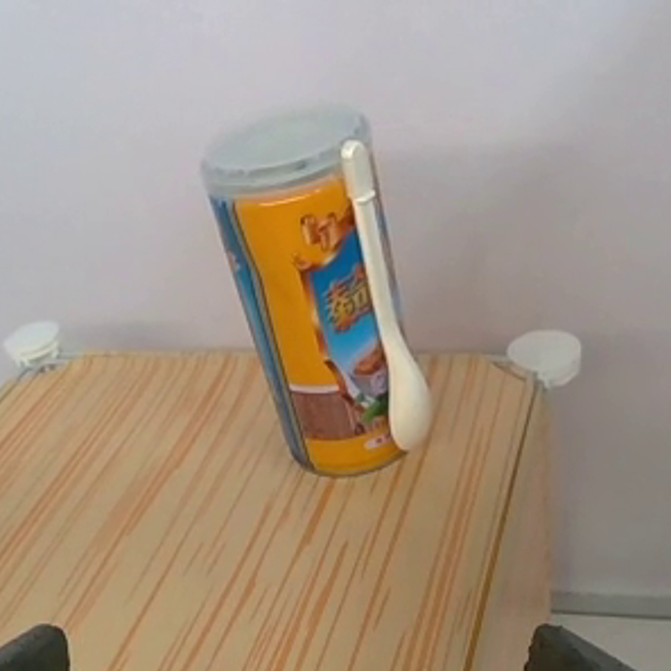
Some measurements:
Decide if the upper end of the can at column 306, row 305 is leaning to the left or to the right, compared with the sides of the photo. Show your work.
Ends: upper column 257, row 120; lower column 350, row 473
Result: left
